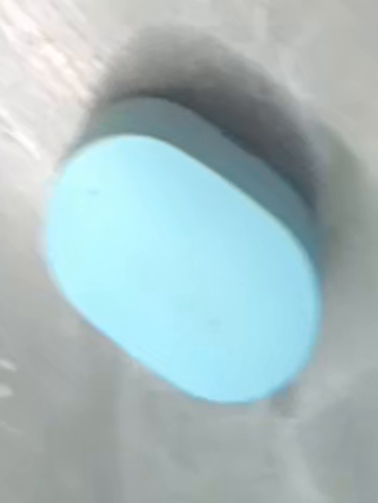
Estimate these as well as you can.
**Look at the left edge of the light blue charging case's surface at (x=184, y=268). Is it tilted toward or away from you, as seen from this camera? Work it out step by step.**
Normal (right, down, forward): x=-0.14, y=0.47, z=-0.87
Result: Away from me

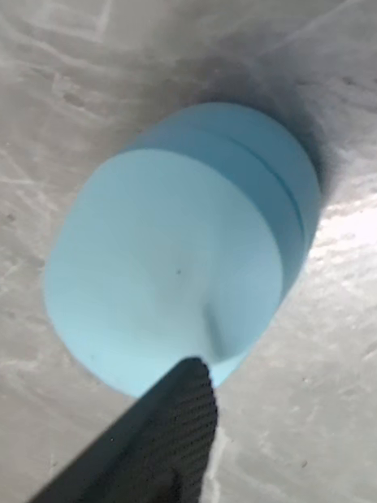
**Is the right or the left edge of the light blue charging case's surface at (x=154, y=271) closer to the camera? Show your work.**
Normal (right, down, forward): x=-0.48, y=0.58, z=-0.65
Result: The right edge

